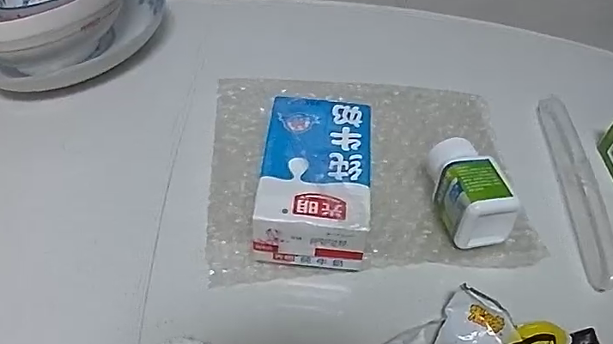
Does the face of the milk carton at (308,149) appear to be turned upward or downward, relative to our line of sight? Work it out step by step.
Normal (right, down, forward): (0.04, -0.68, -0.73)
Result: up
